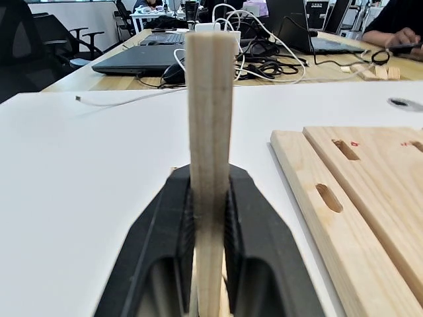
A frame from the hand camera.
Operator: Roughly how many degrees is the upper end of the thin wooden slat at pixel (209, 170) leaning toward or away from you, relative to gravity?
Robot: Away by 16 deg.
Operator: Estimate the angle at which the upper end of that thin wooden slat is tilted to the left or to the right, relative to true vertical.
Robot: Right by 2 deg.
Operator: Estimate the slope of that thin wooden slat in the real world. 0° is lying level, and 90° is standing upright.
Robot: 74 deg.
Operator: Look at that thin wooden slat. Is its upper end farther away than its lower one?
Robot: No.
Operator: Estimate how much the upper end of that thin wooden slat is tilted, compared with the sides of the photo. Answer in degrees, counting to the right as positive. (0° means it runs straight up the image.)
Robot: 1
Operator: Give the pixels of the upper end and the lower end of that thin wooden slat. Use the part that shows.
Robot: (210, 31) and (207, 316)
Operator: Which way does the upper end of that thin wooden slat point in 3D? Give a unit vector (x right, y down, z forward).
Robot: [0.02, -0.93, -0.37]
